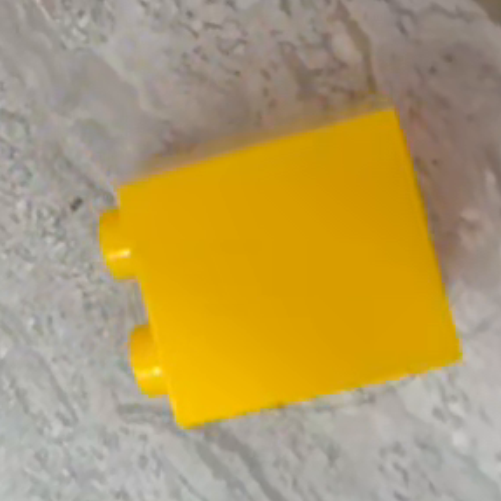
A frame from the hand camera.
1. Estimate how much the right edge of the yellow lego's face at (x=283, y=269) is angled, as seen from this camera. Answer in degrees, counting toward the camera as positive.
3
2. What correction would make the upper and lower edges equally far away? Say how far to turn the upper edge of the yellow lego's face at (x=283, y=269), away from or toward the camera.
Turn it away from the camera by 11°.
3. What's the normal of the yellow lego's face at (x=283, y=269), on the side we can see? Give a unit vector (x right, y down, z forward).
x=-0.08, y=0.17, z=-0.98
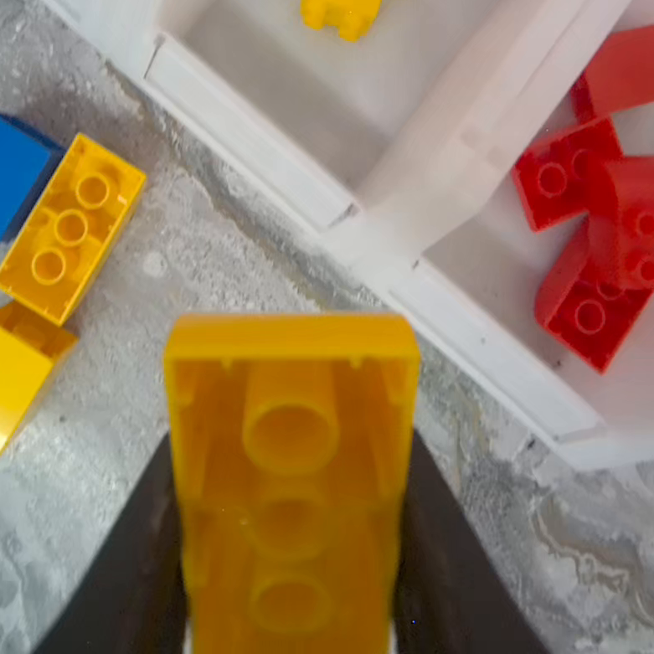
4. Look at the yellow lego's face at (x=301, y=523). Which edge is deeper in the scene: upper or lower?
The lower edge.
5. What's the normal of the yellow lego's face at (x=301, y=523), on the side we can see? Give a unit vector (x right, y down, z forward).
x=0.08, y=0.54, z=-0.84
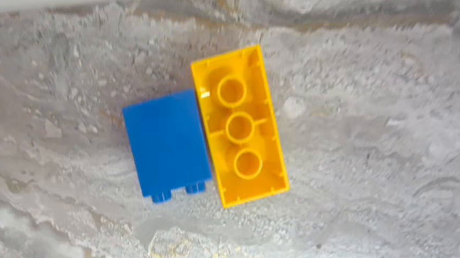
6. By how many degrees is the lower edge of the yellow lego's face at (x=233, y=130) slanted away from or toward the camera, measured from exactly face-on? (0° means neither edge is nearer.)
0°.
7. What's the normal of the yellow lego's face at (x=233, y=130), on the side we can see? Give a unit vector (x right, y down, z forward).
x=0.25, y=0.00, z=-0.97
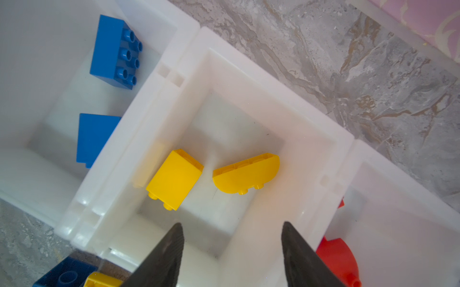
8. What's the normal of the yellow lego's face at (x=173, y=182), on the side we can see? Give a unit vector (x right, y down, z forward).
x=0.13, y=0.02, z=-0.99
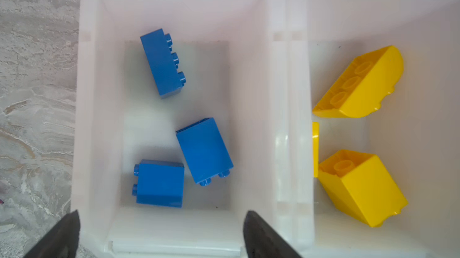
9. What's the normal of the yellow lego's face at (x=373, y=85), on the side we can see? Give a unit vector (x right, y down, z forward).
x=0.28, y=0.03, z=-0.96
